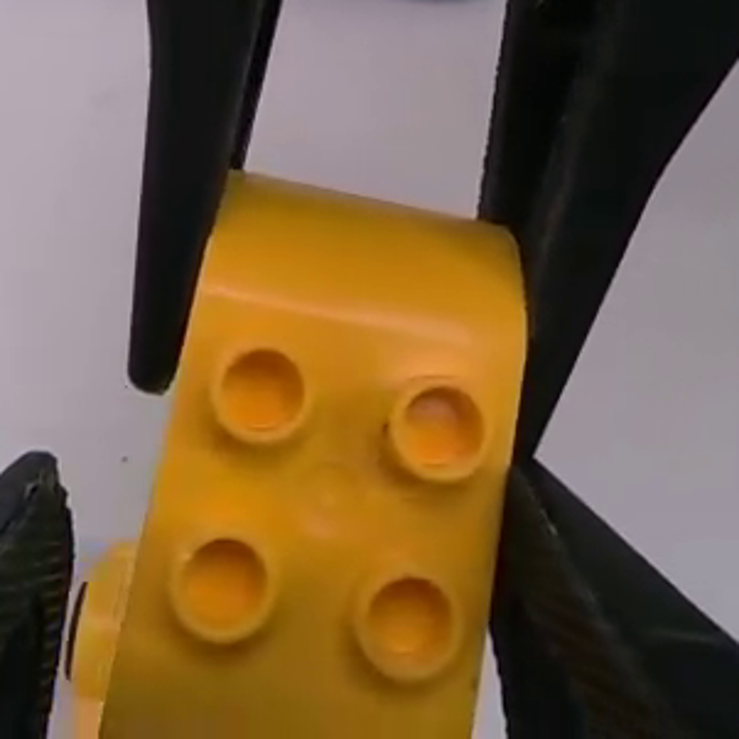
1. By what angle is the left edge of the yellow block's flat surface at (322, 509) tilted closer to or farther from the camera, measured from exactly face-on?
closer by 4 degrees
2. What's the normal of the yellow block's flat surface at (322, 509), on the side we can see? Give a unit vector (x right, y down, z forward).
x=0.11, y=-0.05, z=-0.99
